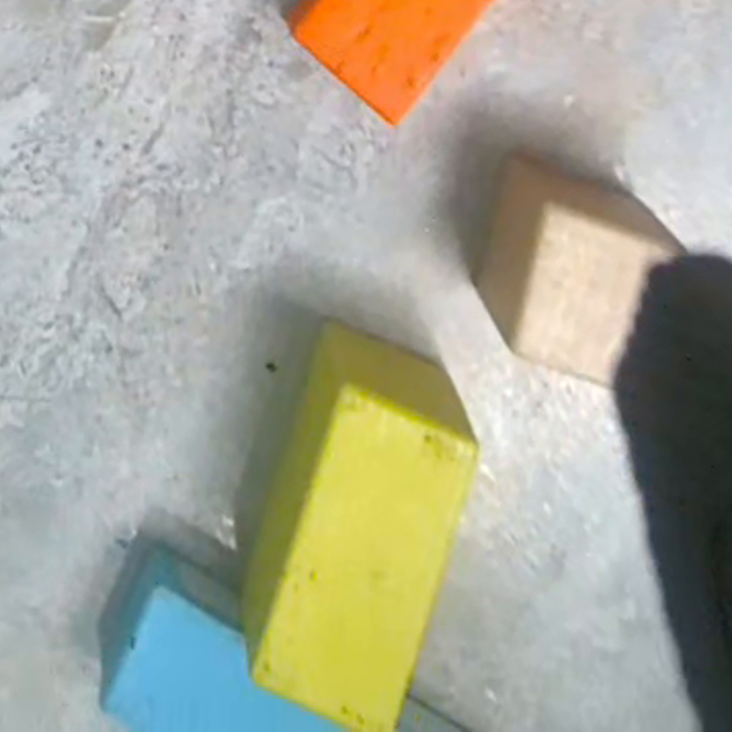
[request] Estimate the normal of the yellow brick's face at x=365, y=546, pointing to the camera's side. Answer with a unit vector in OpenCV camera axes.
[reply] x=0.14, y=0.40, z=-0.90
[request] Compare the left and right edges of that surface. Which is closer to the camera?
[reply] Left
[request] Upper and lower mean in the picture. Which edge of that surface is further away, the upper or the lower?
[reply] Lower
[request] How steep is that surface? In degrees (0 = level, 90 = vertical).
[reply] 1 degree
